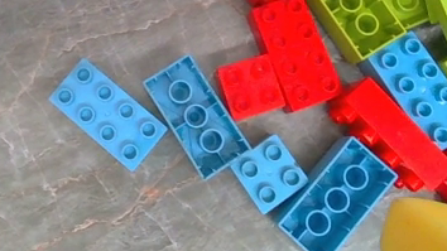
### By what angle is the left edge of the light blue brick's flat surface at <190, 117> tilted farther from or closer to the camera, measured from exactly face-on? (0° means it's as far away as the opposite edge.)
3 degrees closer to the camera.

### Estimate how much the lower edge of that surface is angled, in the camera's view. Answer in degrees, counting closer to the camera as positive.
2

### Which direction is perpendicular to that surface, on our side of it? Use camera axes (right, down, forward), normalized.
(0.12, -0.02, -0.99)

